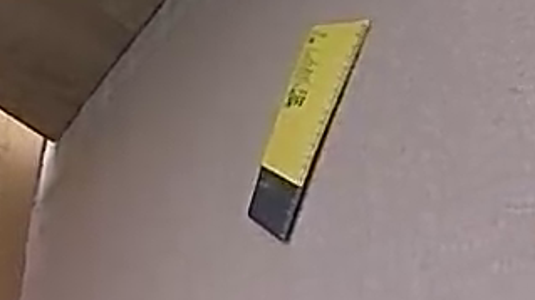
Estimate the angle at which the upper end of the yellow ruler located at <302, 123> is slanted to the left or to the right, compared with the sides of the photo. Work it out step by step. Ends: upper <345, 12>; lower <263, 235>
Result: 20° to the right.
